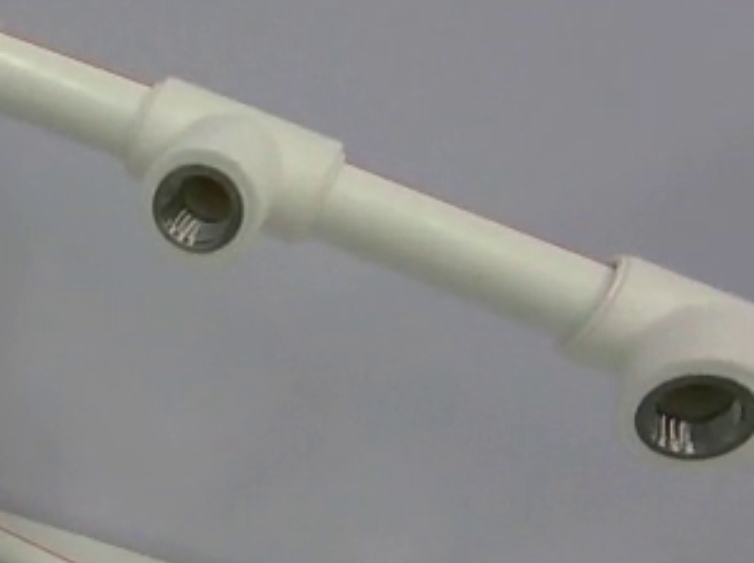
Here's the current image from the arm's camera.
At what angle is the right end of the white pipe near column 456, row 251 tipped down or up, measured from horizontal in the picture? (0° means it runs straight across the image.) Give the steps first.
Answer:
Ends: right column 601, row 304; left column 323, row 202
Result: 20° down
